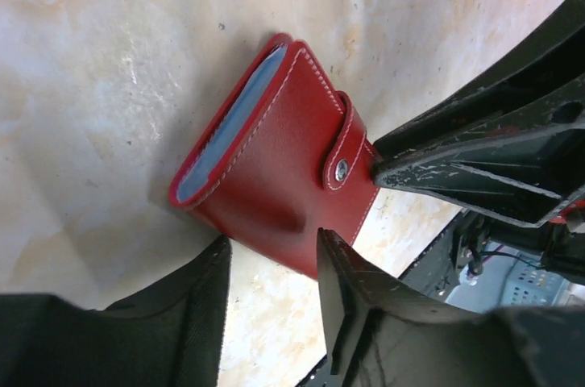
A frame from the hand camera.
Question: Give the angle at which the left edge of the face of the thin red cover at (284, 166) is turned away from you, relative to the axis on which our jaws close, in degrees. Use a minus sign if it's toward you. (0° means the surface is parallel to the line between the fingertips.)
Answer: -41

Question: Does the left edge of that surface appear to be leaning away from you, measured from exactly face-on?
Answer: no

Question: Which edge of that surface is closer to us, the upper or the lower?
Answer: upper

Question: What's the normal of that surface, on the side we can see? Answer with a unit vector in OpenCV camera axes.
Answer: (0.69, 0.32, -0.65)

